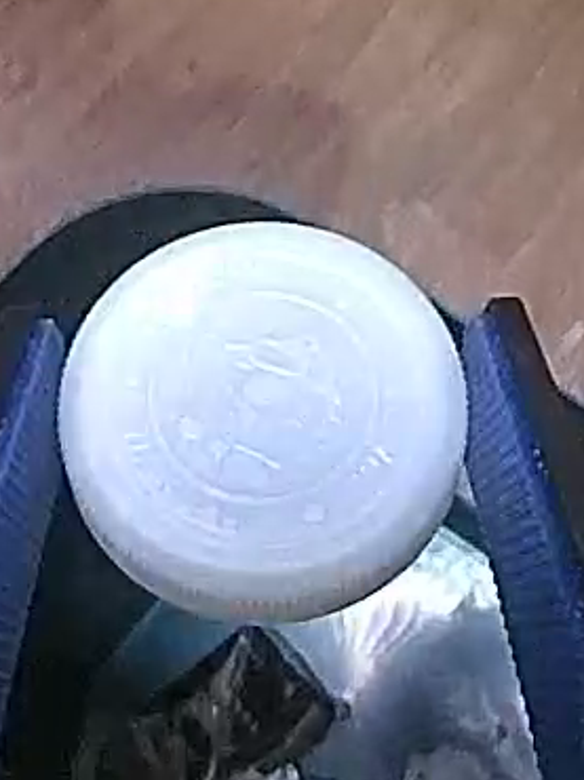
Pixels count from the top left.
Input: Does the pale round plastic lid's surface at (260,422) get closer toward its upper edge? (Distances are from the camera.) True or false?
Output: False.
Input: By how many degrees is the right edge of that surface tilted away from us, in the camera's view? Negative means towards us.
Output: 1
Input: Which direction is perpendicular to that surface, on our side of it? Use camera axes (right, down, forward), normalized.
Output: [0.04, -0.23, -0.97]
